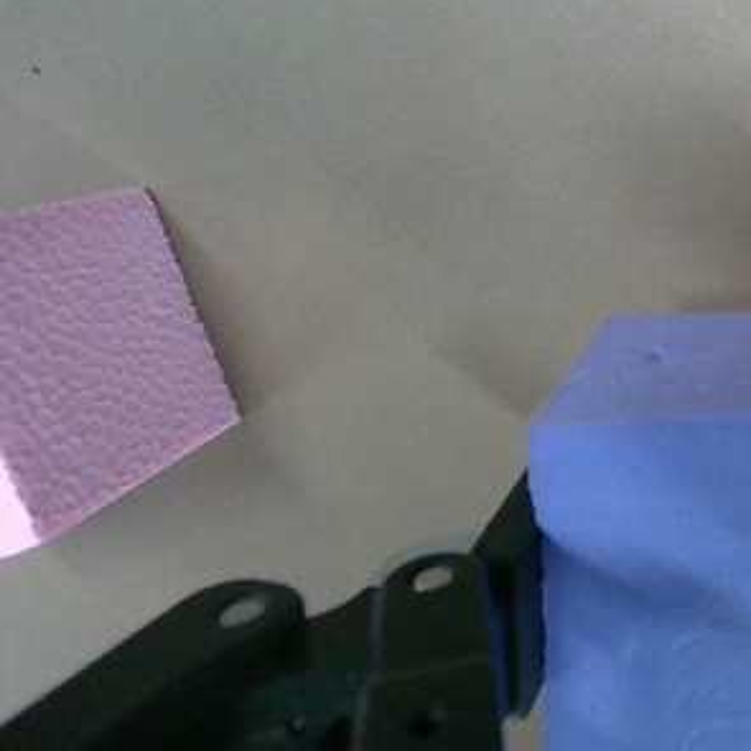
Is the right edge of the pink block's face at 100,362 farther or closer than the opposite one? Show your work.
Normal (right, down, forward): x=0.81, y=-0.29, z=-0.51
Result: Farther.
